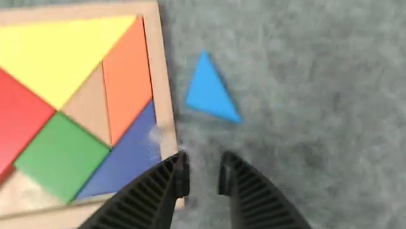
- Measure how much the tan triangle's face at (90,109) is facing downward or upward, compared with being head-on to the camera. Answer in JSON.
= {"direction": "up", "degrees": 8}
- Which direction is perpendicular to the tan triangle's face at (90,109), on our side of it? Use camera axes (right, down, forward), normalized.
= (0.14, -0.12, -0.98)
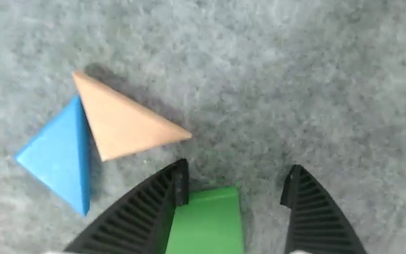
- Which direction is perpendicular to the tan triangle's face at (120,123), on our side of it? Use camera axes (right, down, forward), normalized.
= (0.07, 0.20, -0.98)
